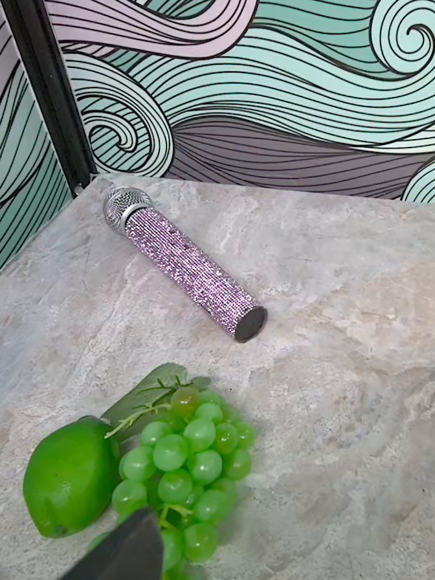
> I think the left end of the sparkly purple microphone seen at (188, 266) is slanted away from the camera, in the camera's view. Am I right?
Yes
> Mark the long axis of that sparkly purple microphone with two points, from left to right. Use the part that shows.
(109, 193) and (258, 332)
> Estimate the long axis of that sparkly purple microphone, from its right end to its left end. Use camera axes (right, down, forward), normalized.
x=-0.57, y=-0.52, z=0.63
